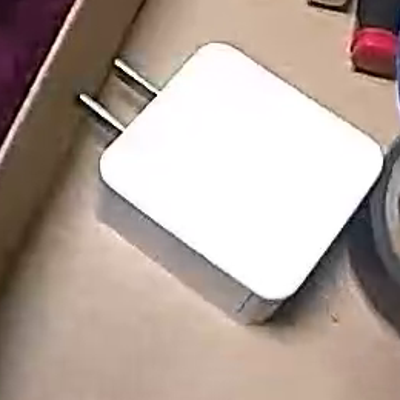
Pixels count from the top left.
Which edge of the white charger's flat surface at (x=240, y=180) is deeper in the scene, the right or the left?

Right.

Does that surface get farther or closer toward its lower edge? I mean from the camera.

Closer.

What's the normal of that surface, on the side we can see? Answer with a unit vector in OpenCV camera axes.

(0.19, -0.34, -0.92)

